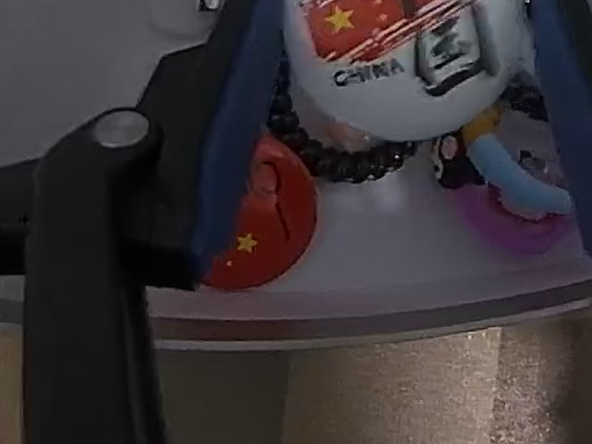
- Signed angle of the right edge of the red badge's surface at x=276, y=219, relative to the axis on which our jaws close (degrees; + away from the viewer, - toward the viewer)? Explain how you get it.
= Normal (right, down, forward): x=0.30, y=0.11, z=-0.95
Line between the fingertips: x=0.99, y=0.04, z=-0.13
Result: 25
